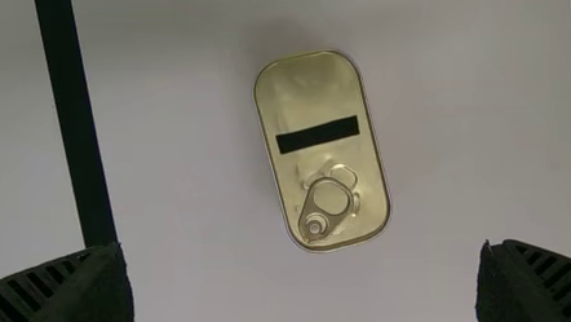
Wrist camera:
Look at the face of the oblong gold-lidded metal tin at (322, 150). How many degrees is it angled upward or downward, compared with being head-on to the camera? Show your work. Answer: Normal (right, down, forward): x=0.03, y=-0.05, z=-1.00
Result: Up by 4 degrees.
